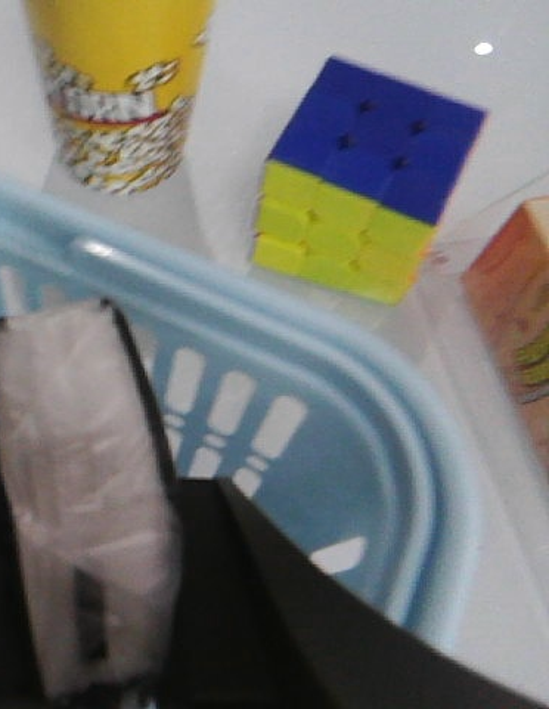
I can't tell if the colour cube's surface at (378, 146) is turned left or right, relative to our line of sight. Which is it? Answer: Right.
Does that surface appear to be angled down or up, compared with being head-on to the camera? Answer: Up.
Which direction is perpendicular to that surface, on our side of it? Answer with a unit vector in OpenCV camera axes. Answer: (0.20, -0.43, -0.88)
